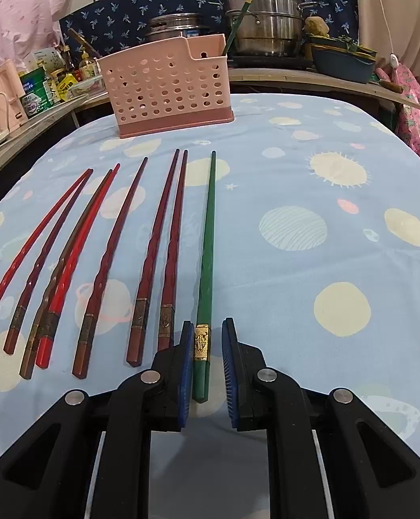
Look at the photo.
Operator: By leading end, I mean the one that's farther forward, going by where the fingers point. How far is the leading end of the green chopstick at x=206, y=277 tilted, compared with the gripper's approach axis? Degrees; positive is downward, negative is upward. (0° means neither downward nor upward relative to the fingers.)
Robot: -37
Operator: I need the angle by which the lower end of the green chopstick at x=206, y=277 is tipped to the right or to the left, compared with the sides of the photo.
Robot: 3° left
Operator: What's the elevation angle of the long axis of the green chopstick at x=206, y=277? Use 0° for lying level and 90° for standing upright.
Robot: 0°
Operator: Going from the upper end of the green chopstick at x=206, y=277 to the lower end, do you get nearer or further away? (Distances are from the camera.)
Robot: nearer
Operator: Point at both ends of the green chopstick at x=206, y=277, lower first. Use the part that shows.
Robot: x=199, y=402 and x=213, y=151
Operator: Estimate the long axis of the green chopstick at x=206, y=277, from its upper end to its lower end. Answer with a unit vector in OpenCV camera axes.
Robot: (-0.04, 0.77, -0.64)
